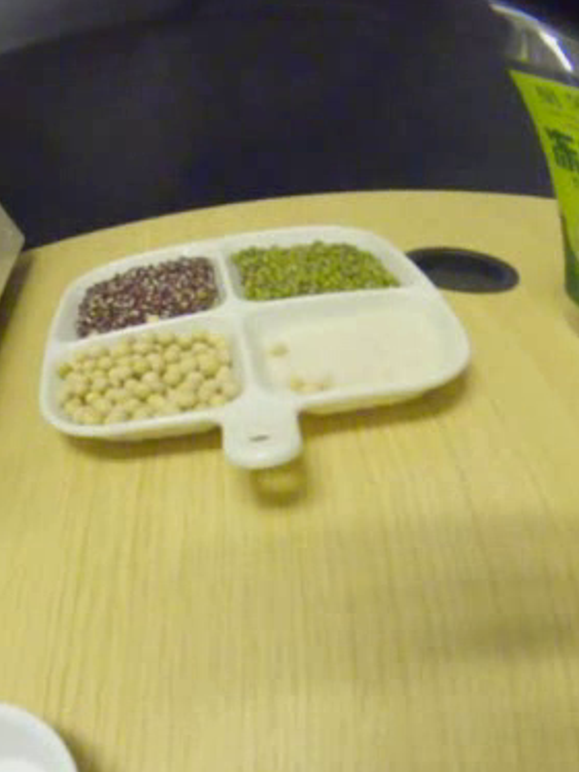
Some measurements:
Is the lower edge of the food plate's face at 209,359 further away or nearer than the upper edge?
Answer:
Nearer.
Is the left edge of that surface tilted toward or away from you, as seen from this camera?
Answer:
Away from me.
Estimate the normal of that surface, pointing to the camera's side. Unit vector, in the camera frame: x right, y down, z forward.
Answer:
x=-0.16, y=-0.78, z=-0.61
